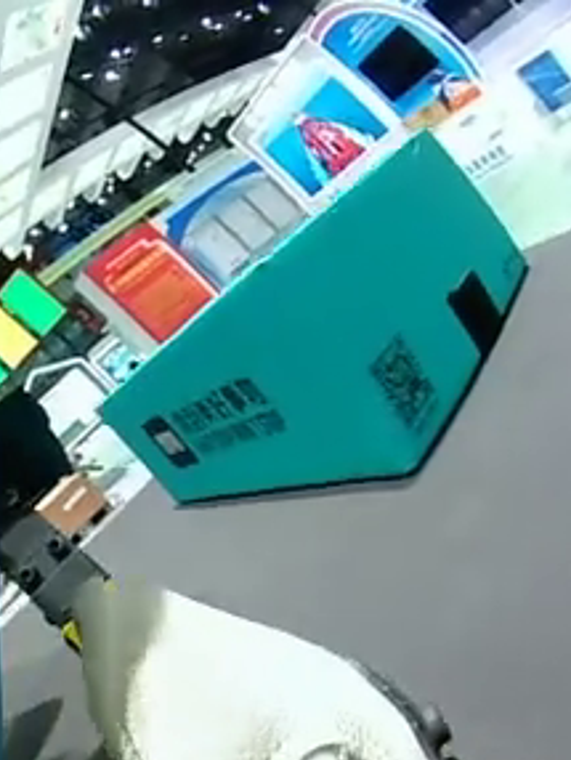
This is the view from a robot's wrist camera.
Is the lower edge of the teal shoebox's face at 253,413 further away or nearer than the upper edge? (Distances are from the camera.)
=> further away
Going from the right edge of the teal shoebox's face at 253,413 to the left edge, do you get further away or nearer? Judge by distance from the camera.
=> further away
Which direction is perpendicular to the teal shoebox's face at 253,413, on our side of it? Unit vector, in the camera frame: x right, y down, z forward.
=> [-0.57, 0.58, -0.58]
